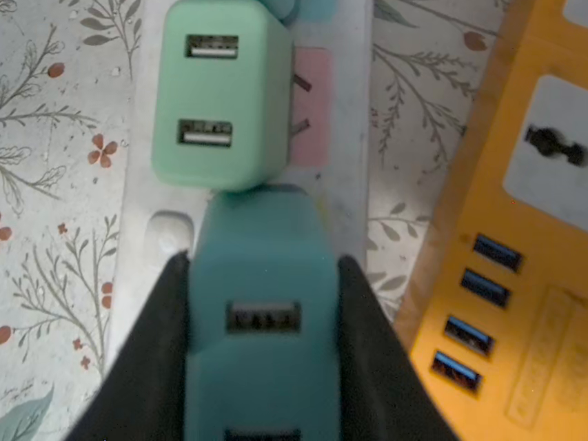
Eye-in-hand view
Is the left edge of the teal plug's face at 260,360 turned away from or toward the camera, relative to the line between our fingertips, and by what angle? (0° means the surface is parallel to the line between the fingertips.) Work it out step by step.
Normal (right, down, forward): [0.05, 0.25, -0.97]
Line between the fingertips: [1.00, 0.00, 0.05]
Result: 0°.

